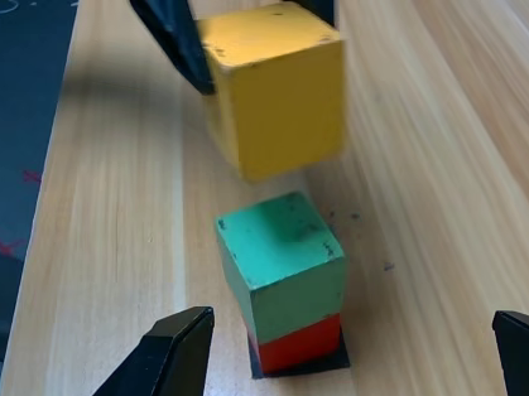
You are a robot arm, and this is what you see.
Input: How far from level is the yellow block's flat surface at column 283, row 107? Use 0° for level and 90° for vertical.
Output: 76 degrees.
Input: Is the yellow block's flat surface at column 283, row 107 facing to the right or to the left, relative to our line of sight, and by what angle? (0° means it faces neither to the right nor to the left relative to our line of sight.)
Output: 19 degrees right.
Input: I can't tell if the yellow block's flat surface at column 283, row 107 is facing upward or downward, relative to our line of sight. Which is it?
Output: Down.
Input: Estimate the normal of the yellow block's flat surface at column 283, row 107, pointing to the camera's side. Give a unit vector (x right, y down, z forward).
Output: [0.27, 0.44, -0.85]
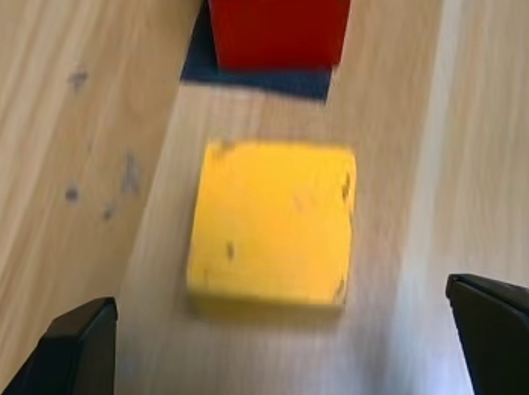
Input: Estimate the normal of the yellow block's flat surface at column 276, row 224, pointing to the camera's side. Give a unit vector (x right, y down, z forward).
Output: [-0.04, -0.34, -0.94]
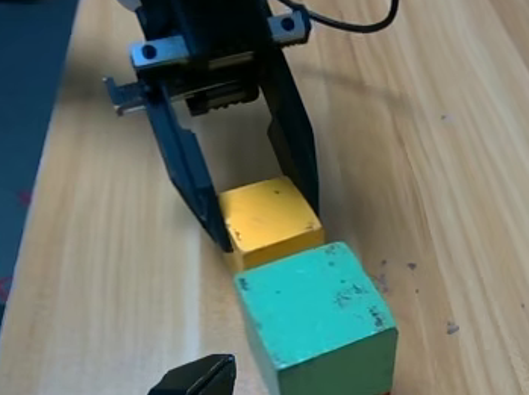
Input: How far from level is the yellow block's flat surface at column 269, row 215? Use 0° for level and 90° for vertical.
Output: 0 degrees.
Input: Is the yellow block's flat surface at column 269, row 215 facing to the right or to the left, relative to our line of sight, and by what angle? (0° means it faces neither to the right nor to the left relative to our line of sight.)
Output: 8 degrees left.
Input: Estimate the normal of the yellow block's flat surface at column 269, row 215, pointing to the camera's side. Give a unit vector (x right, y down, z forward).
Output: [-0.10, -0.76, -0.64]
